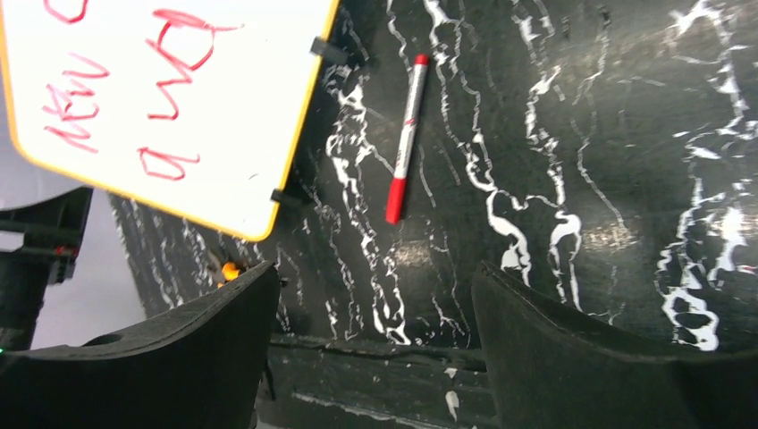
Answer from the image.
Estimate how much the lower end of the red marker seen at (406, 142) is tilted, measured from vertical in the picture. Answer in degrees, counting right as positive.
-10

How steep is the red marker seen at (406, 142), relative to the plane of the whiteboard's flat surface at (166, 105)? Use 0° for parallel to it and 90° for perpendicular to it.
13°

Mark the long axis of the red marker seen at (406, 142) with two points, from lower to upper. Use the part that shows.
(391, 223) and (422, 54)

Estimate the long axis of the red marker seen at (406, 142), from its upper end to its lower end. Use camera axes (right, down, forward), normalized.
[-0.16, 0.94, 0.29]

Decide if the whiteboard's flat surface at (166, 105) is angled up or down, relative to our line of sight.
down

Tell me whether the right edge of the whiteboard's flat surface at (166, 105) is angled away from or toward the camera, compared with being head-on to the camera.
toward

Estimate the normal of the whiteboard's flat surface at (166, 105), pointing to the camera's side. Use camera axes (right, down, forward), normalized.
[-0.09, 0.49, -0.87]

